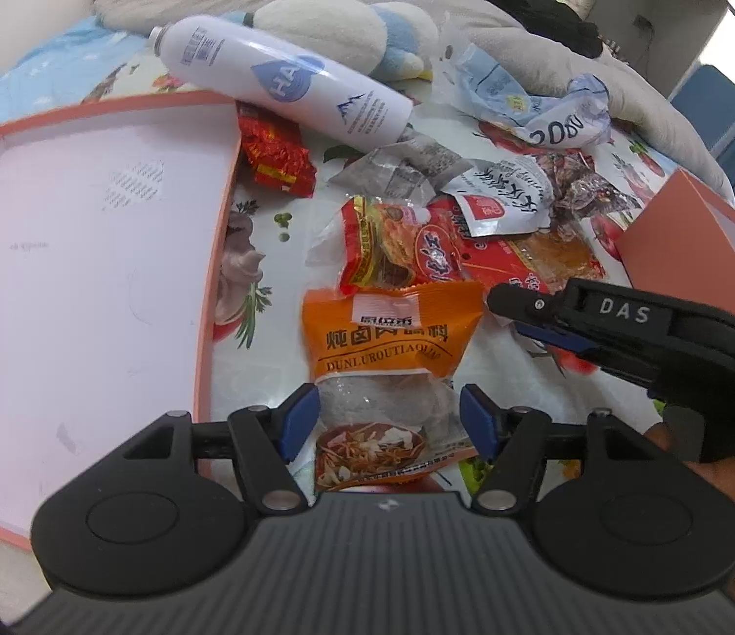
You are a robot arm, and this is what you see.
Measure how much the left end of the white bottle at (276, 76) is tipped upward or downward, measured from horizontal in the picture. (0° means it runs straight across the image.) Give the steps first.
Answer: Ends: left (150, 33); right (399, 136)
Result: Upward by 23°
